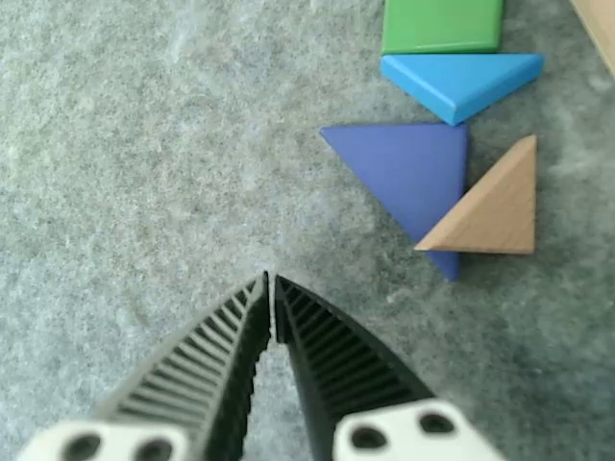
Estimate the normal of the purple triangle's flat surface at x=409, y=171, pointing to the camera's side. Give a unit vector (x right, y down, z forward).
(-0.27, -0.07, -0.96)
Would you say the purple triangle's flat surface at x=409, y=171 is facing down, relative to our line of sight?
Nope
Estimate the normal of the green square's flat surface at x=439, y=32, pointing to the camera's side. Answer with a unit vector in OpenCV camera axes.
(-0.26, -0.02, -0.96)
